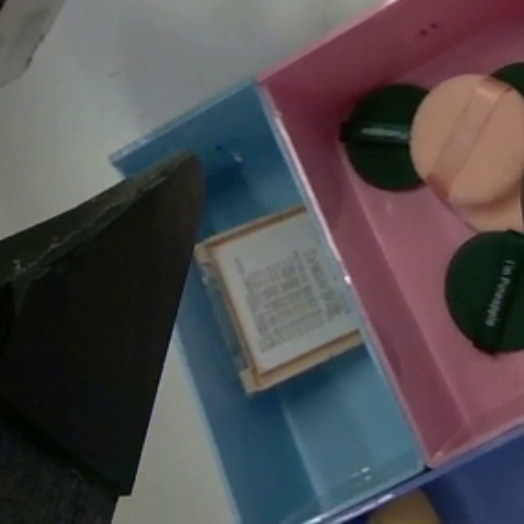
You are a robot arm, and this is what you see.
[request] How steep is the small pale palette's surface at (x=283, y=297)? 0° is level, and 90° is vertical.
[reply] 22 degrees
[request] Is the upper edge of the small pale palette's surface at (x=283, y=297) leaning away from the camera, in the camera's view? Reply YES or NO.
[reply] YES
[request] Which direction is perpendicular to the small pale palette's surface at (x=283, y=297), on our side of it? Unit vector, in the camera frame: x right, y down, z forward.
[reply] [-0.05, -0.21, -0.98]
